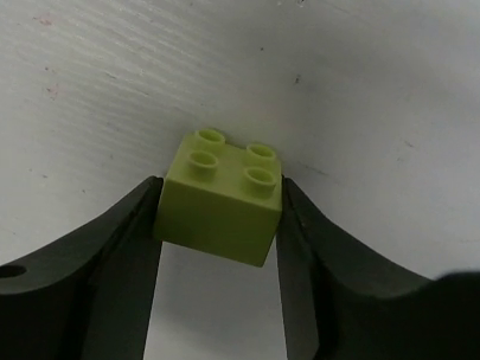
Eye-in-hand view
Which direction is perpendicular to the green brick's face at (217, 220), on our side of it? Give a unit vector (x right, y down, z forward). [-0.04, 0.46, -0.89]
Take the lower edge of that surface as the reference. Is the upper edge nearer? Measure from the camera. Yes.
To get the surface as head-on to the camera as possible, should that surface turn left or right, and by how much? Turn it 6 deg right.
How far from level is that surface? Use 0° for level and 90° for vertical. 1 deg.
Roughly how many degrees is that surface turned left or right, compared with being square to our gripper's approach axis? 2 deg left.
